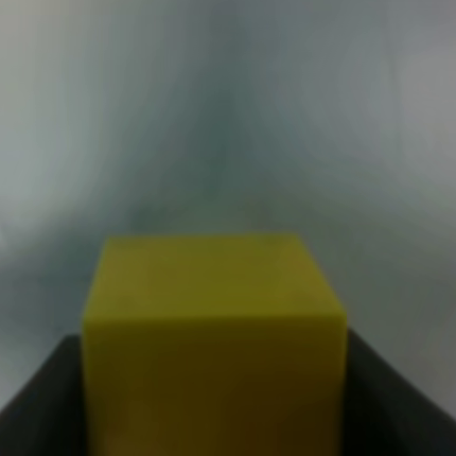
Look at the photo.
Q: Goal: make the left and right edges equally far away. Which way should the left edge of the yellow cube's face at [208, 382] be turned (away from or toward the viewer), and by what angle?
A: Turn it 5 deg away from the viewer.
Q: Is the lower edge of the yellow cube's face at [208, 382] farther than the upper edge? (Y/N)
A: Y
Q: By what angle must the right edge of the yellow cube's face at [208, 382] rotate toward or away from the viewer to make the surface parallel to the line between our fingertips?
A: Turn it 2 deg toward the viewer.
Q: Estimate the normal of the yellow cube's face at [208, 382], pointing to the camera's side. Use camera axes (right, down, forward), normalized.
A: (0.11, 0.22, -0.97)
